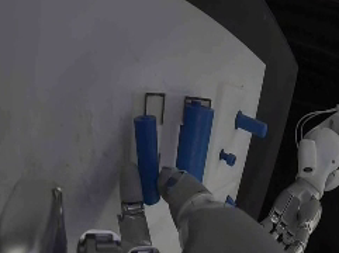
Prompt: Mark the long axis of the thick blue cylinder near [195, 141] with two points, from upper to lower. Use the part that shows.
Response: [199, 103] and [190, 178]

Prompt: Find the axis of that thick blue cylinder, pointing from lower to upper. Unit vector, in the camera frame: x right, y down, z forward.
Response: x=0.10, y=-0.98, z=-0.19

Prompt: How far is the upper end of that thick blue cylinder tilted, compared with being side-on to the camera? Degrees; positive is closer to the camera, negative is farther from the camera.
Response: 14

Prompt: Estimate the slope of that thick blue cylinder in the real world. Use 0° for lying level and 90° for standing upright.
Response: 0°

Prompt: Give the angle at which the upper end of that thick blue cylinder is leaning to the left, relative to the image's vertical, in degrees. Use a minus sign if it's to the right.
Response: -7

